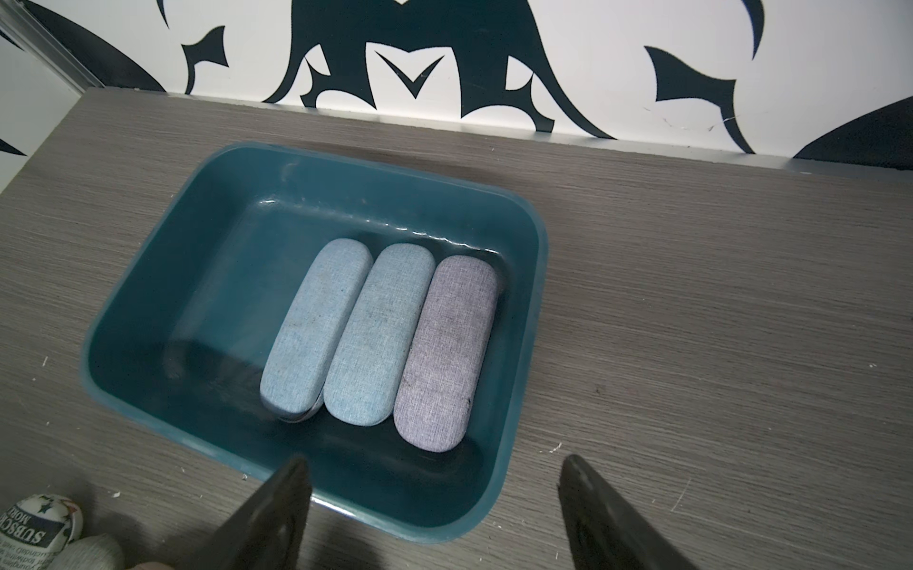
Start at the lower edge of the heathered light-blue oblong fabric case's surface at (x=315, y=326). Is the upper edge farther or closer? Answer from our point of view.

farther

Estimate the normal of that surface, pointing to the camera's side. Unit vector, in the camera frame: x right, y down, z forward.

(-0.05, -0.40, -0.91)

